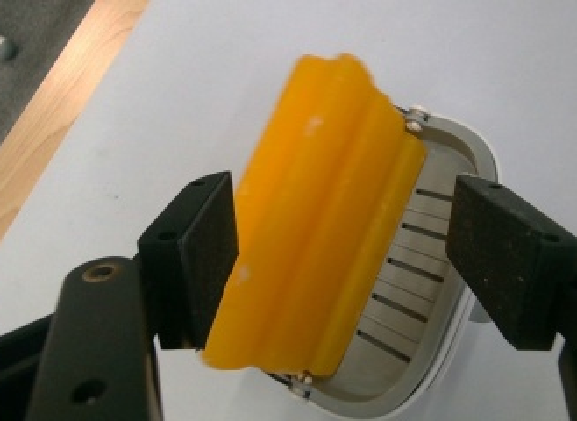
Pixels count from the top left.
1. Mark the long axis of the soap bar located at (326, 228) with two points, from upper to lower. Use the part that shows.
(393, 74) and (256, 387)
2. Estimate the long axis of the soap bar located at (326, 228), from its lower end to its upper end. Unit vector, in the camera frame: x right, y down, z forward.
x=0.41, y=-0.91, z=0.03
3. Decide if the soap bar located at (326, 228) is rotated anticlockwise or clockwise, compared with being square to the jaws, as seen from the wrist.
Clockwise.
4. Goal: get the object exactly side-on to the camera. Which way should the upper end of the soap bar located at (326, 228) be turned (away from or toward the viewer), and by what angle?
Turn it 2 degrees toward the viewer.
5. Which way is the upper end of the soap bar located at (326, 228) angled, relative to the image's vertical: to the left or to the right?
Right.
